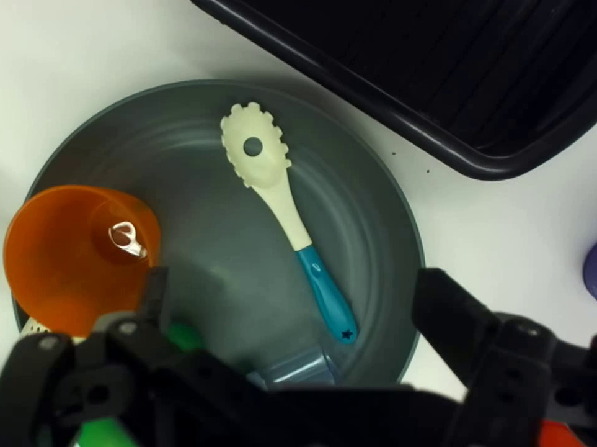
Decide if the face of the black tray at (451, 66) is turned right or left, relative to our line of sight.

Right

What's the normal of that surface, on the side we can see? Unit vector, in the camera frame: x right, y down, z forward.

x=0.08, y=0.18, z=-0.98

